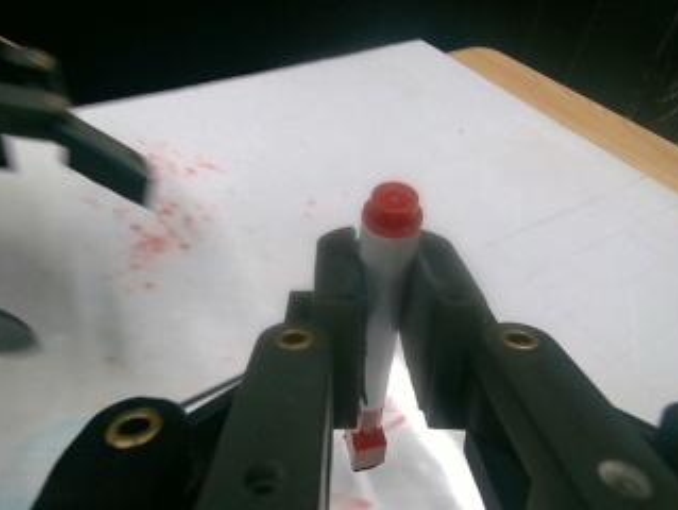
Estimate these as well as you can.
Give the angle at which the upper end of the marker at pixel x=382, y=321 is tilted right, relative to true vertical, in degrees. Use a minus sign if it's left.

-3

